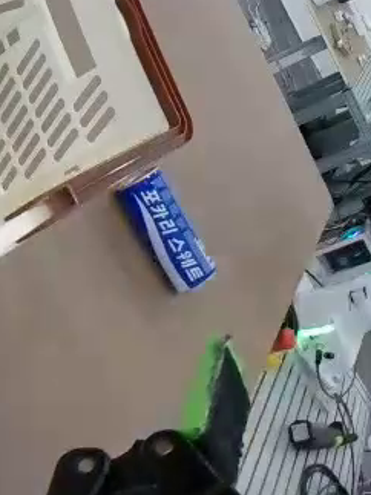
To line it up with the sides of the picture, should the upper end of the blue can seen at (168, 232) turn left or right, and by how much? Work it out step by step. Ends: upper (135, 179); lower (201, 283)
Result: Turn it right by 32°.
